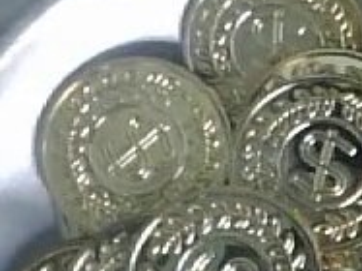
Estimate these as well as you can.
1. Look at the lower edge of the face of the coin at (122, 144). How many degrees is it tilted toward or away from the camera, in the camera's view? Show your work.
Normal (right, down, forward): [-0.31, -0.01, -0.95]
Result: 0°
